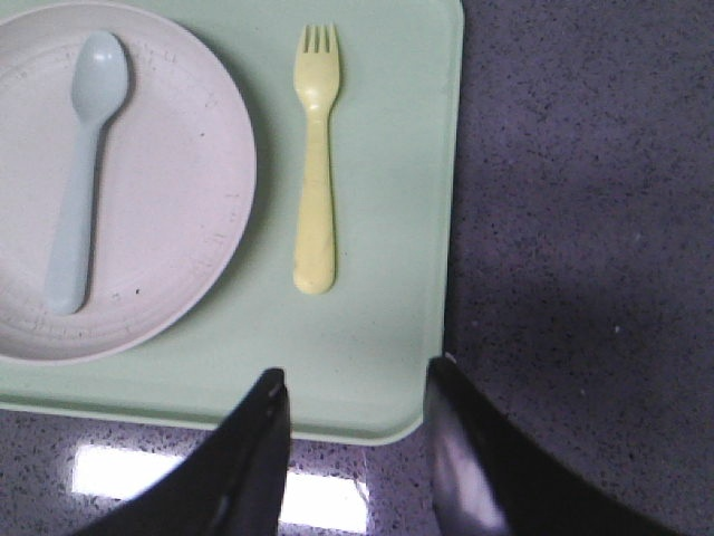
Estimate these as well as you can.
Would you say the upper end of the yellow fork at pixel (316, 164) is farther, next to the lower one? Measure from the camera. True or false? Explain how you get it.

Ends: upper (317, 24); lower (315, 293)
Axis, lower to upper (right, down, forward): x=0.00, y=-0.99, z=0.15
Result: True

